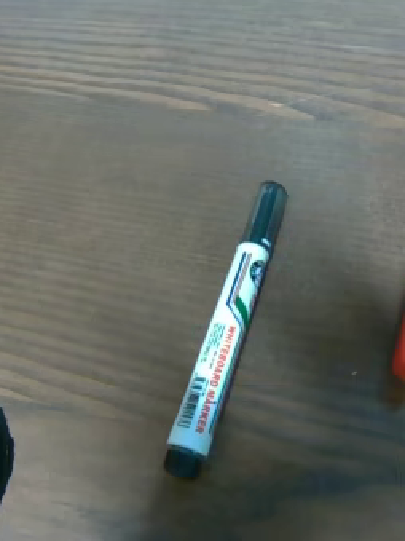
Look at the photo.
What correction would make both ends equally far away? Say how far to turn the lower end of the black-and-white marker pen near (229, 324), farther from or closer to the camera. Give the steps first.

Ends: lower (177, 476); upper (279, 183)
Axis, upper to lower (right, down, forward): (-0.33, 0.82, -0.47)
Result: turn it 26 deg farther from the camera

